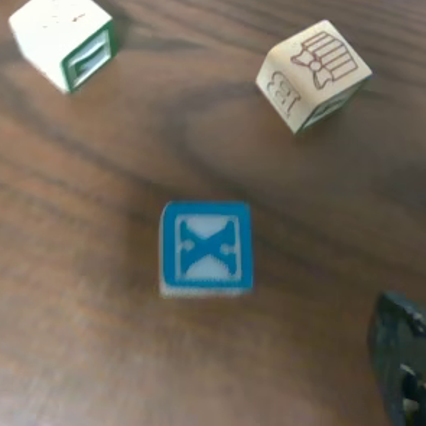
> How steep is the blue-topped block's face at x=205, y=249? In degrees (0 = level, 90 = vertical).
2 degrees
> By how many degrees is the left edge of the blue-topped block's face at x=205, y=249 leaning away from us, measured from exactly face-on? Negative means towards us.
-6
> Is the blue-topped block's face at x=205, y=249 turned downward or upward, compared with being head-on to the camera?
Upward
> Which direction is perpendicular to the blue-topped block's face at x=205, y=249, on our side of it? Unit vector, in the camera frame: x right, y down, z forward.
(0.12, -0.26, -0.96)
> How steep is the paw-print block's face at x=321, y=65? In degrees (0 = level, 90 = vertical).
1 degree
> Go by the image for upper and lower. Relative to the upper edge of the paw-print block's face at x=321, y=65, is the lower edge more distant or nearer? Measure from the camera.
Nearer
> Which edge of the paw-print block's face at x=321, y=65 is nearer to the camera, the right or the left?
The left edge
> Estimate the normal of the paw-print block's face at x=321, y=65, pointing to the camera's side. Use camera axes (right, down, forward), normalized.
(0.13, -0.24, -0.96)
